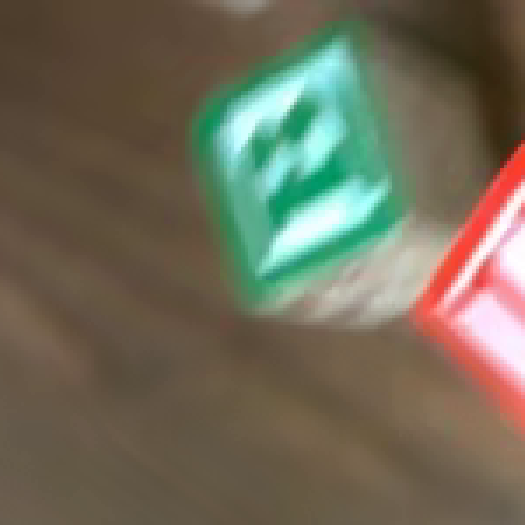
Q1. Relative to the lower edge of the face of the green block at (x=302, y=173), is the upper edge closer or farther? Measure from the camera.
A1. Farther

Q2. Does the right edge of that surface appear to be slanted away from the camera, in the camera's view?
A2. No

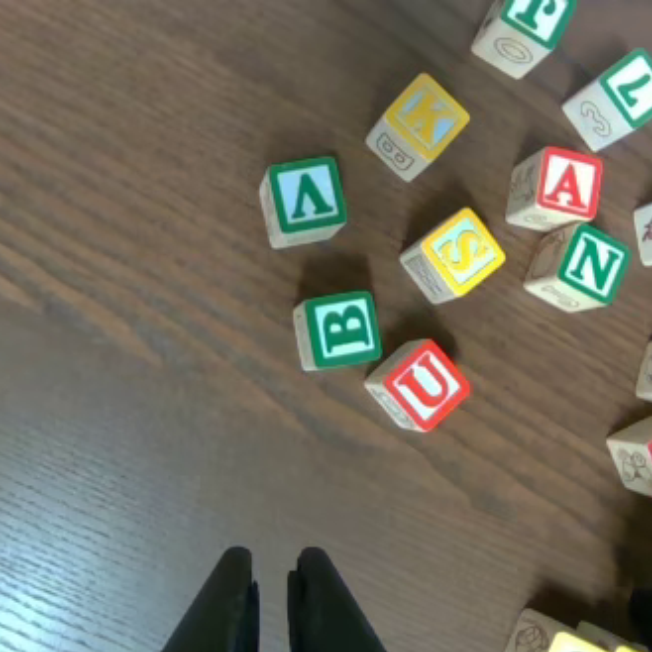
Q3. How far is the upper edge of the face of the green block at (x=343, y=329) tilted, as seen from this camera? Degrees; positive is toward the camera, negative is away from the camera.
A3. -5

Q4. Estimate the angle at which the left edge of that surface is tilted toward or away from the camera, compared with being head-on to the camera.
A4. Toward by 11°

